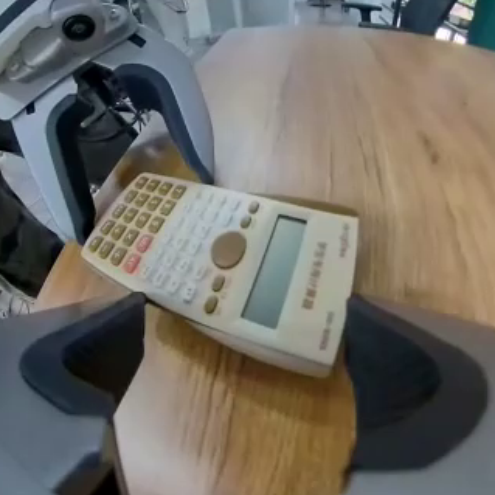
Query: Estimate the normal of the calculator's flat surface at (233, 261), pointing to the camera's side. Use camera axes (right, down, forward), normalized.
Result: x=-0.13, y=-0.41, z=-0.90
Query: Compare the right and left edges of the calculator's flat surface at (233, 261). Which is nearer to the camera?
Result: Right.
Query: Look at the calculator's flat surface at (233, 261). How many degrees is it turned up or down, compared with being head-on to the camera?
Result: Up by 22°.
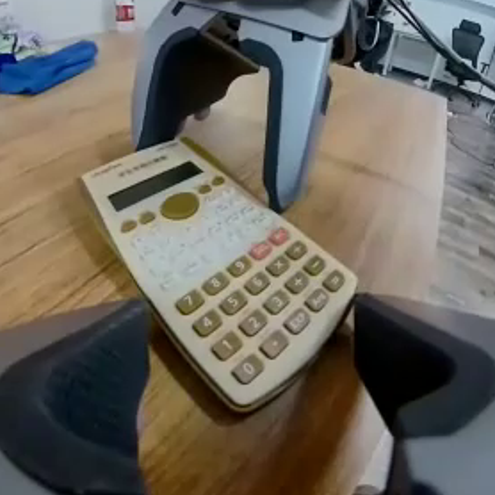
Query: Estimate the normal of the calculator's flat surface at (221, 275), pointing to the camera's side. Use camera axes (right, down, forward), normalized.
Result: x=0.05, y=-0.55, z=-0.83
